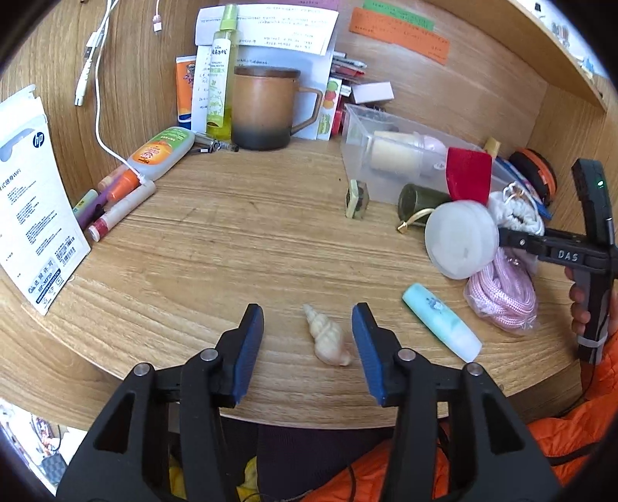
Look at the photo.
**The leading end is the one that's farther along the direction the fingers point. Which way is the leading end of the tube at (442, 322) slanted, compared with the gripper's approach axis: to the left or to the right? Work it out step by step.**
Ends: left (406, 289); right (477, 356)
Axis, right to left (right, down, forward): [-0.62, -0.61, 0.49]
Fingers: [-0.01, -0.27, 0.96]
Result: to the left

